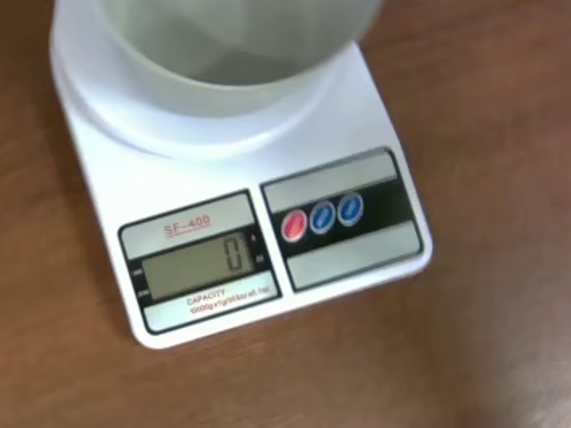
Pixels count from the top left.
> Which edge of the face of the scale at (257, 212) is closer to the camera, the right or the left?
The left edge.
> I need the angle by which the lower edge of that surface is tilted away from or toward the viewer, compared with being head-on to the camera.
Toward the viewer by 13 degrees.
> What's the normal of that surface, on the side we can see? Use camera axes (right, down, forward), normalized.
(0.32, -0.22, -0.92)
